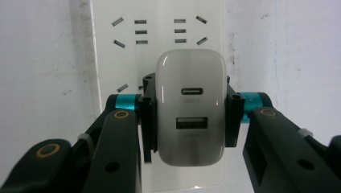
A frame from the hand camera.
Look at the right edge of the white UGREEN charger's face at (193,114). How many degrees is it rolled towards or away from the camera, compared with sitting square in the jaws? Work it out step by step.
Normal (right, down, forward): (0.01, 0.11, -0.99)
Line between the fingertips: (1.00, 0.01, 0.01)
Result: 0 deg
